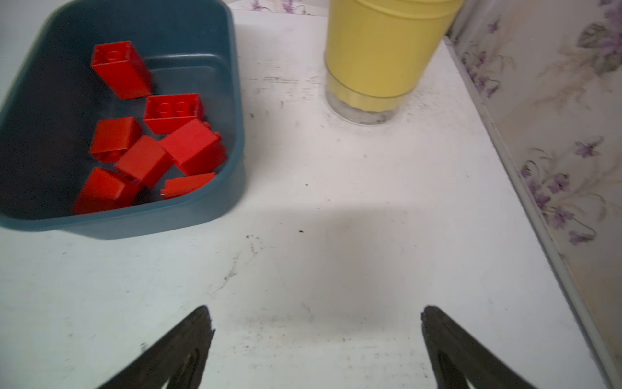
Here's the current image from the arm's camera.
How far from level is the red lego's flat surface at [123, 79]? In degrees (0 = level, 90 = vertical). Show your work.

Normal (right, down, forward): (0.30, 0.88, -0.37)
Up: (0.07, -0.44, -0.90)
Result: 88 degrees

